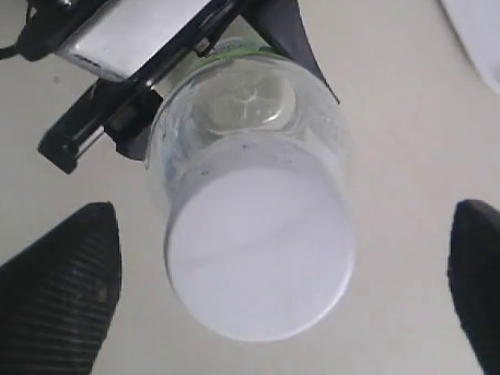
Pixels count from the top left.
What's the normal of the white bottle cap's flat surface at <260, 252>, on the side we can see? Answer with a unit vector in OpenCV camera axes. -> (0.01, 0.16, -0.99)
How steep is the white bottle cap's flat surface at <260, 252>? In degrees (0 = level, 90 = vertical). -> 6°
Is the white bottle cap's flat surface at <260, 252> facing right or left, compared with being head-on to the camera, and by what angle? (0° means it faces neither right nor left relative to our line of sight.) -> right by 2°
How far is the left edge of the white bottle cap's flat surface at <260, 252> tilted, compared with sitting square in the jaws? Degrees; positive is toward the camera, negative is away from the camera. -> 2
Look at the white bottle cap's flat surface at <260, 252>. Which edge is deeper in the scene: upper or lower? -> lower
